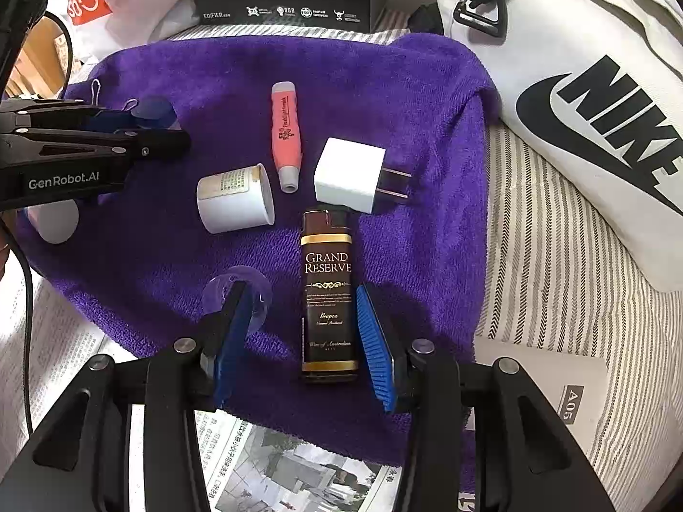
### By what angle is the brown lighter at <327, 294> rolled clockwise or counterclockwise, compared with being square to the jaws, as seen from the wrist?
3 deg counterclockwise

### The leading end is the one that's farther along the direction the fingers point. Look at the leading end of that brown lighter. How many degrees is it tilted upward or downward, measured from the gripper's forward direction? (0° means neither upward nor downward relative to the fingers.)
46 deg upward

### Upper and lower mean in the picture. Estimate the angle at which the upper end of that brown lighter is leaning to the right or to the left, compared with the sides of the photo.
4 deg to the left

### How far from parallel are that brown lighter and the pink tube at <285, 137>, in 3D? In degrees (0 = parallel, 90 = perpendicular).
4 deg

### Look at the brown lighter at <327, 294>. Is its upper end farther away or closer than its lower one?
Farther away

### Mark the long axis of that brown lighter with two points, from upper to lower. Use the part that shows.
<321, 205> and <332, 382>

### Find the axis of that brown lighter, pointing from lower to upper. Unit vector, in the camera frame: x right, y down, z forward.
(-0.09, -0.93, 0.36)

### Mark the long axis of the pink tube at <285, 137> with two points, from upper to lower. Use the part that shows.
<281, 81> and <290, 193>

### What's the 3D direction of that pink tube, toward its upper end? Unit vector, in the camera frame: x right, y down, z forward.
(-0.14, -0.94, 0.32)

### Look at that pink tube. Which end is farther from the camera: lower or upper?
The upper end

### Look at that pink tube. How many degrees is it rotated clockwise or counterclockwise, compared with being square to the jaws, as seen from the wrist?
7 deg counterclockwise

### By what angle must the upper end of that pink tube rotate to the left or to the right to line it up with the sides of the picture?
Turn it 4 deg to the right

